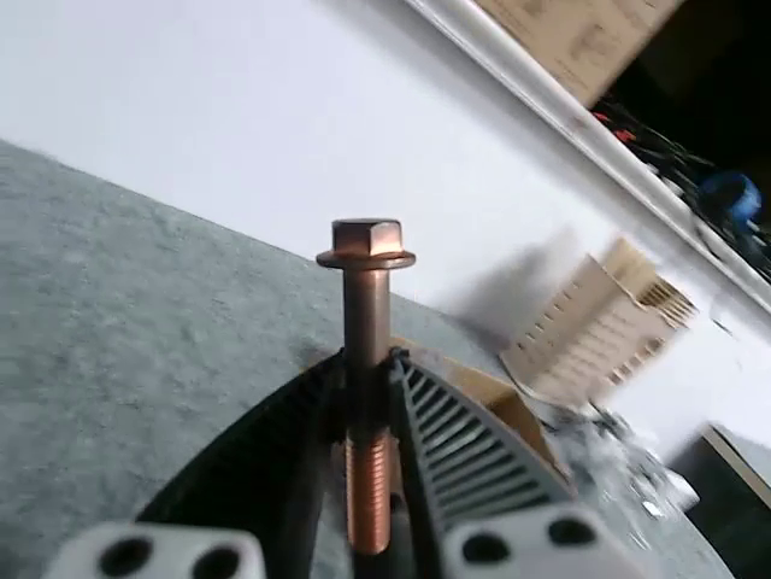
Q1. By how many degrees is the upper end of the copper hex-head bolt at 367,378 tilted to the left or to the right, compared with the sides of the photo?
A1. 0 deg

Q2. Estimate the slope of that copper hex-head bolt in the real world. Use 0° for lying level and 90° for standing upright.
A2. 53 deg

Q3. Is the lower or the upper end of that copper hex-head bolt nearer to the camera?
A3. the upper end

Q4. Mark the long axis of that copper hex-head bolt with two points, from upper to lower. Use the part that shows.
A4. 366,220 and 367,554

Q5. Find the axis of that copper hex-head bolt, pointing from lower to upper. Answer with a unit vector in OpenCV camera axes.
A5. x=0.00, y=-0.98, z=-0.19

